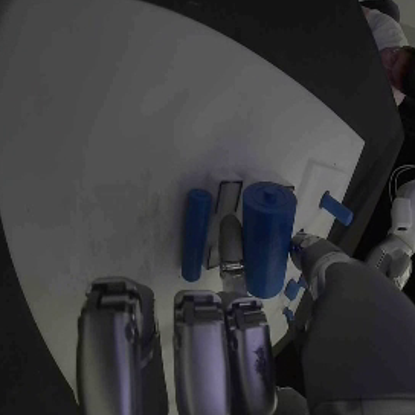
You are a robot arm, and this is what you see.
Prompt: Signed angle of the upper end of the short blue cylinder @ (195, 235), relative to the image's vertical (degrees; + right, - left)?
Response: 6

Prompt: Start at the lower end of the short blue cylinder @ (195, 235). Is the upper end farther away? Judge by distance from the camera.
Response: no

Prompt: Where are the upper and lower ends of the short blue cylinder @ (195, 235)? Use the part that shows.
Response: (201, 189) and (190, 281)

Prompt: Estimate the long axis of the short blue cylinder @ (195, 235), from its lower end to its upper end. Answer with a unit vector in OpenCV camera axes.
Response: [0.17, -0.94, -0.29]

